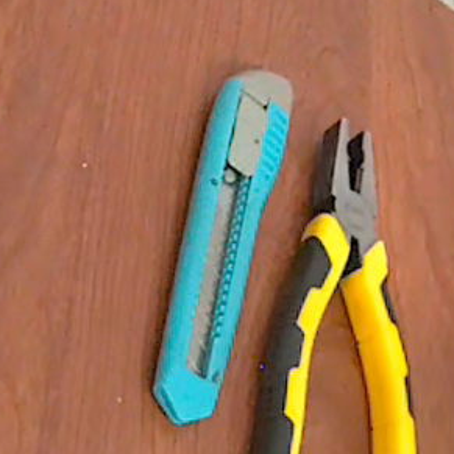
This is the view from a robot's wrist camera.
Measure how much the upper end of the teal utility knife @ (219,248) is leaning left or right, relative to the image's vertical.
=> Right by 13°
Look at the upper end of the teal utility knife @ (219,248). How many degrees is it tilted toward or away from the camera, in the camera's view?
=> Away by 34°
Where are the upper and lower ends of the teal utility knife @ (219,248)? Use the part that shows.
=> (260,69) and (179,424)
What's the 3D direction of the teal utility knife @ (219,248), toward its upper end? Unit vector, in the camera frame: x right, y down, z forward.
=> (0.19, -0.80, 0.57)
